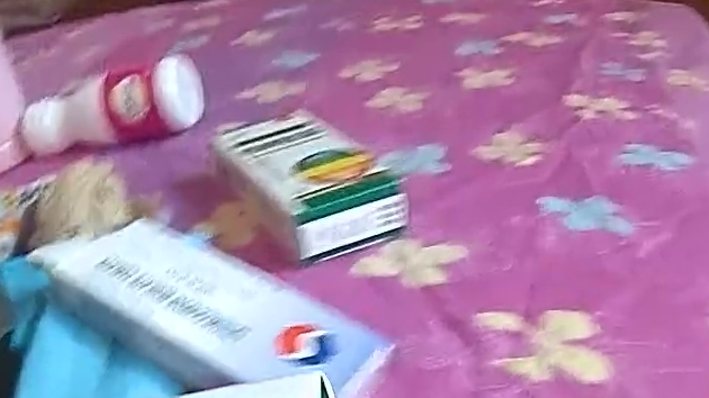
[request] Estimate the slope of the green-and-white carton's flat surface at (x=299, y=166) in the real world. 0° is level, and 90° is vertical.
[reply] 1 deg
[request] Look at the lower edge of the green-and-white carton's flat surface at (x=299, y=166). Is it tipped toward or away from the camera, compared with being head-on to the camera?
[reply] Toward
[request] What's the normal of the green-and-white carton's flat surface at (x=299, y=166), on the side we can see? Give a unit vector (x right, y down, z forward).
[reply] x=-0.09, y=-0.86, z=-0.50
